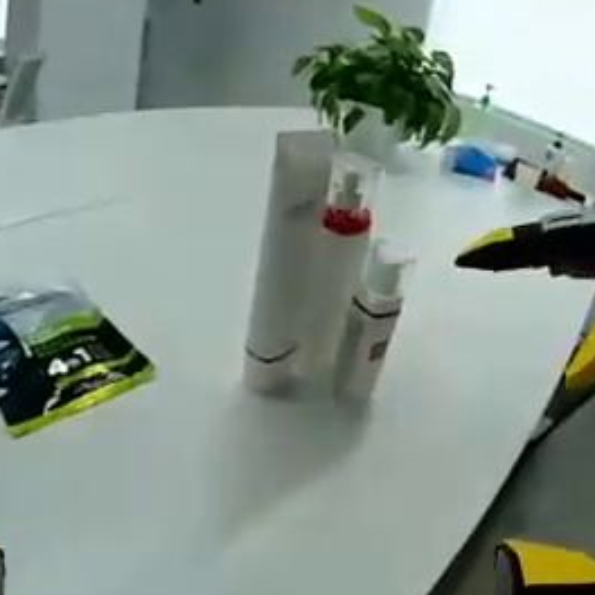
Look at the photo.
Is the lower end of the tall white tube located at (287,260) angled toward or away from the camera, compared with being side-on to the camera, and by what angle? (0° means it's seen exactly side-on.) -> Away by 28°.
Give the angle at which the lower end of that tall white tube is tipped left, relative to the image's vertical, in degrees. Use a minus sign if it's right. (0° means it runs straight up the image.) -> 9
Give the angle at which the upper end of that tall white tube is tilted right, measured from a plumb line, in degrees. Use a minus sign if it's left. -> -1
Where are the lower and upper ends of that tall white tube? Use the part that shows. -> (265,392) and (307,128)
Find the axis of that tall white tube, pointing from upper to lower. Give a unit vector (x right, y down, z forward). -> (-0.16, 0.85, 0.50)
